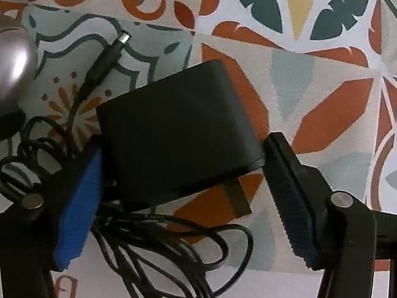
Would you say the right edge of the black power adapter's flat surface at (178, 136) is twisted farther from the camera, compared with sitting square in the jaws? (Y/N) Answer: N
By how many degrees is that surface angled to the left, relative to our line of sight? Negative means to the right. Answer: 10
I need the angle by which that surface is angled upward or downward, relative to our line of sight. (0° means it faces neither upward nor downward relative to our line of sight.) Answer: Upward by 4°.
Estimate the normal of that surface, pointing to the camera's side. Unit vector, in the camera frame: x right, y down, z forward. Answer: [-0.11, -0.03, -0.99]
